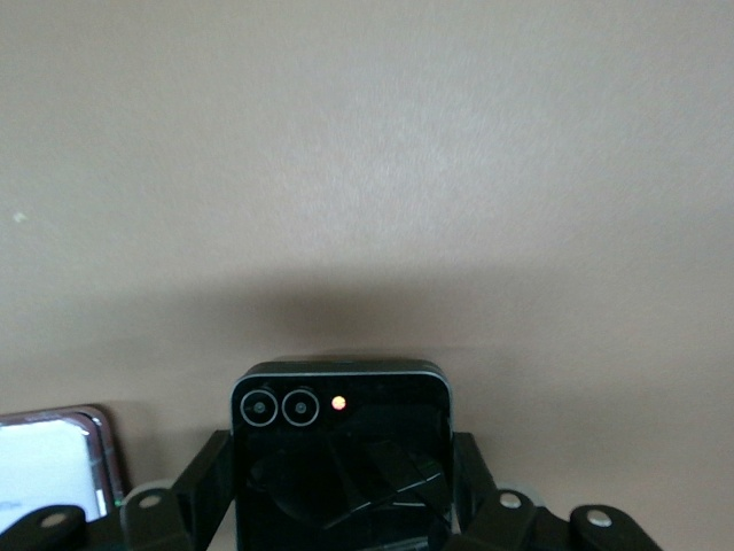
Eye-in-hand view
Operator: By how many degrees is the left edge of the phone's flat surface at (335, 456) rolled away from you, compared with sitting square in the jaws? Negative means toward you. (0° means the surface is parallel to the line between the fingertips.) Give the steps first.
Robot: Normal (right, down, forward): (-0.01, 0.00, -1.00)
Line between the fingertips: (1.00, -0.02, -0.01)
Result: 0
